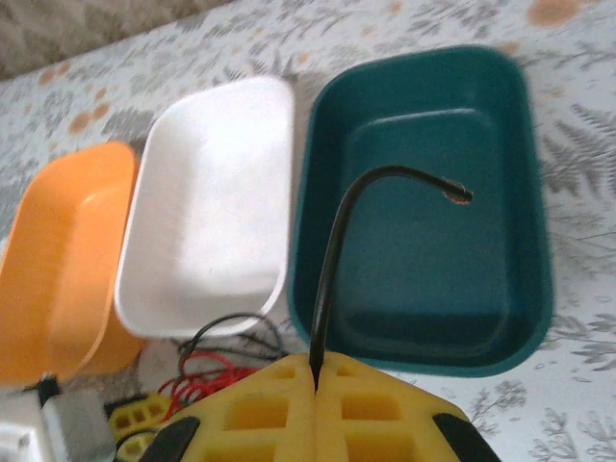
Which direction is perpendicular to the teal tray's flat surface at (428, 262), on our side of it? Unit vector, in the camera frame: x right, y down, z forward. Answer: [-0.36, -0.36, -0.86]
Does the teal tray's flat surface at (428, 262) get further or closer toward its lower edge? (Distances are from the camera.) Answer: closer
